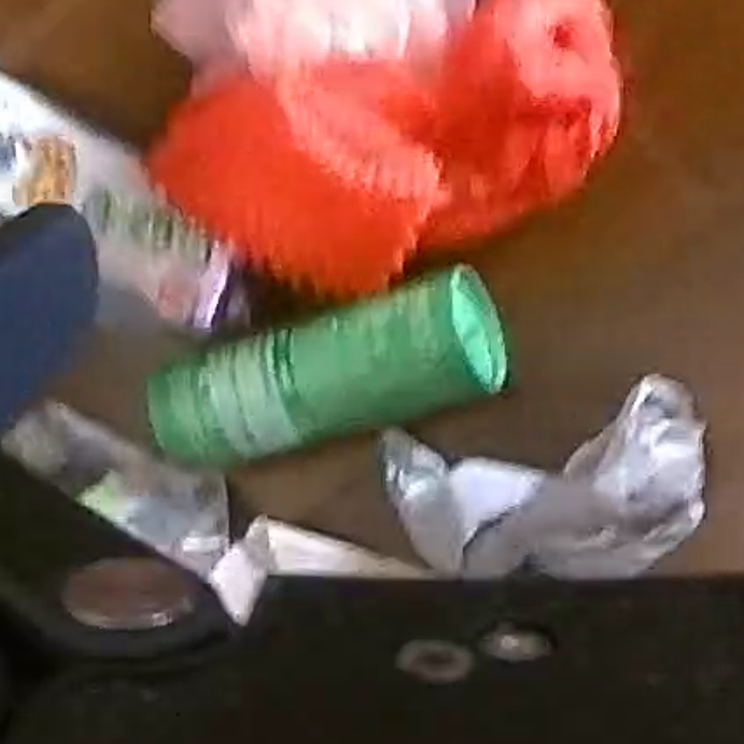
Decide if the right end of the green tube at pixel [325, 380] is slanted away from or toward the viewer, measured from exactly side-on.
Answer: toward
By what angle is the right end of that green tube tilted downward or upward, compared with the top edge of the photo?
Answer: 19 degrees up
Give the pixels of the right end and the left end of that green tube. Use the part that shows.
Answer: [502, 318] and [147, 437]
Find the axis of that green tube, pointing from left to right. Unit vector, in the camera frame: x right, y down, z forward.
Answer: x=0.89, y=-0.32, z=-0.32
